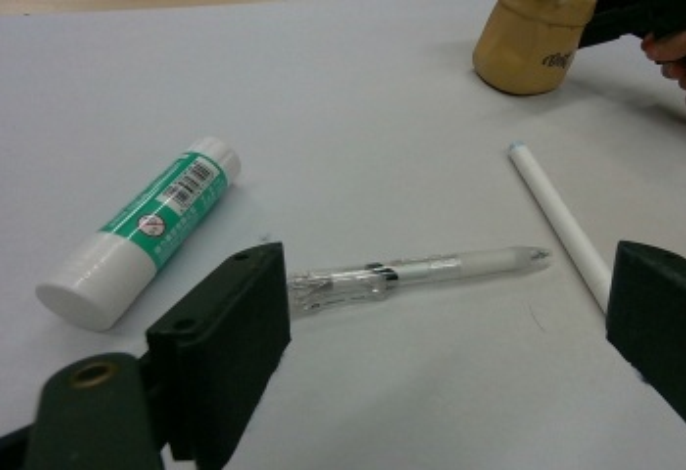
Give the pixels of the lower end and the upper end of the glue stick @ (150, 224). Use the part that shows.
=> (63, 317) and (225, 145)
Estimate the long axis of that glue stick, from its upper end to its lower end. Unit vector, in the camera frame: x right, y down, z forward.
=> x=-0.31, y=0.69, z=-0.66
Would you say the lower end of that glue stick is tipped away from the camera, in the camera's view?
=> No
